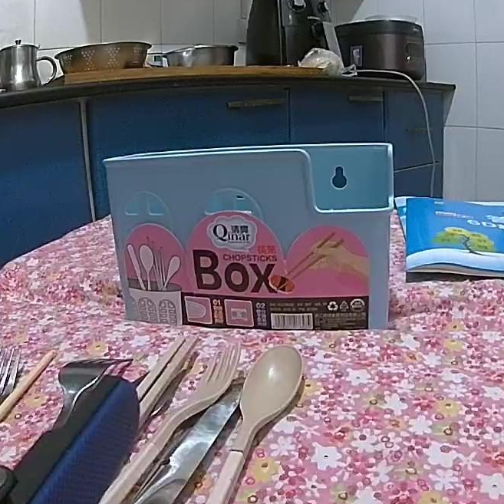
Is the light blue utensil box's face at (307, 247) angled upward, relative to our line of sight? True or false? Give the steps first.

Normal (right, down, forward): [-0.18, 0.26, -0.95]
Result: False

